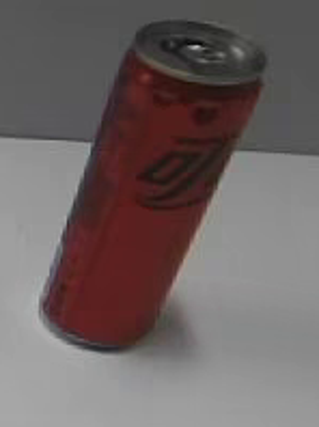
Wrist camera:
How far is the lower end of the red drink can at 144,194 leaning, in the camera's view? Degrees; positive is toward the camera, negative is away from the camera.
-32
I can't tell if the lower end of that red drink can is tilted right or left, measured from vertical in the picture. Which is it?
left
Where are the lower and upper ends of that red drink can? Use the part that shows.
89,347 and 205,23
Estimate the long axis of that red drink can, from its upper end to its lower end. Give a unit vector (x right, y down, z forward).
x=-0.25, y=0.81, z=0.54
